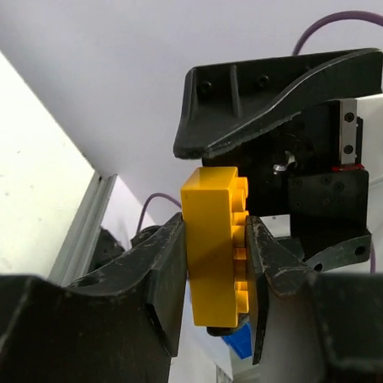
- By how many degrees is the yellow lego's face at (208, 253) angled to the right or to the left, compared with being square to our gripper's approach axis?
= left by 7°
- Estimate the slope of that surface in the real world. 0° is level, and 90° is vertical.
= 84°
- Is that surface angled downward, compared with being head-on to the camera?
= yes
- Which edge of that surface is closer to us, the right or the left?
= right
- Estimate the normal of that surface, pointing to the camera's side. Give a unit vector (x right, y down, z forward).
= [-0.22, 0.32, -0.92]
